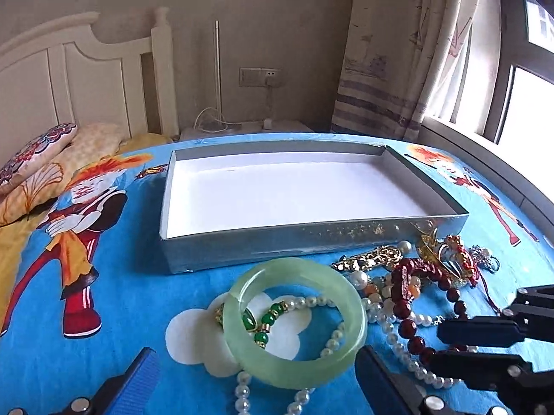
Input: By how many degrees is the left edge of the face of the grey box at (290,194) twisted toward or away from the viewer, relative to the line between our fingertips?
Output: 1 degree toward the viewer
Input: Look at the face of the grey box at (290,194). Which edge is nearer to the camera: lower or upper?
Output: the lower edge
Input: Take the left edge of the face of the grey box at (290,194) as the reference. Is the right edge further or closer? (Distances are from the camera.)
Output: further
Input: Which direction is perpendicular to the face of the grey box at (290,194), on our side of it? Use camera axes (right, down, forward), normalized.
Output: x=0.07, y=-0.82, z=-0.56
